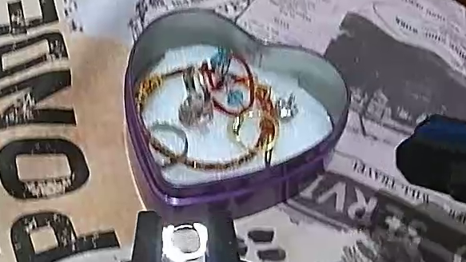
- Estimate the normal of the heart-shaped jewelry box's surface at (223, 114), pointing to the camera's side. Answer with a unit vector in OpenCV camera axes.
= (0.14, -0.62, -0.77)
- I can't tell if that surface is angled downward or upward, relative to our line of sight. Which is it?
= Upward
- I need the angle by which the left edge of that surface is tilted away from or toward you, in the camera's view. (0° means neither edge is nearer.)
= Toward me by 9°
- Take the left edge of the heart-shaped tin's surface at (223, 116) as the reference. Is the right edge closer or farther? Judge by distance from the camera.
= Farther
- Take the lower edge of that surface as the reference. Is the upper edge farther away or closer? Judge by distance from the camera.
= Farther away
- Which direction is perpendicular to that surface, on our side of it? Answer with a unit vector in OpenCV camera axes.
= (0.14, -0.62, -0.77)
